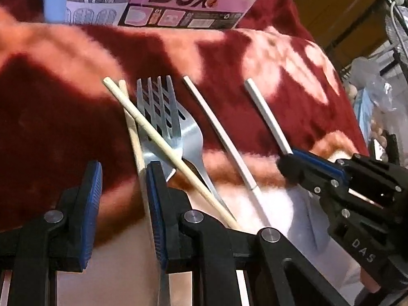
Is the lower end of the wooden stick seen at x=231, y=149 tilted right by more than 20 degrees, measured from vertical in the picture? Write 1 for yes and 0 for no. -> 1
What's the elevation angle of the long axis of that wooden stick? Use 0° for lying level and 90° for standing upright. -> 1 degree
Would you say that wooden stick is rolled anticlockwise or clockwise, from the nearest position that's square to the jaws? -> Anticlockwise
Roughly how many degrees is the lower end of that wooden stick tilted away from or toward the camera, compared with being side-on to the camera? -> Away by 7 degrees
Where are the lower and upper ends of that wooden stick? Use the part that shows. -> x=272, y=225 and x=185, y=75
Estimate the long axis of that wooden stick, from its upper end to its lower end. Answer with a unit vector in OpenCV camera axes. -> x=0.52, y=0.85, z=0.06
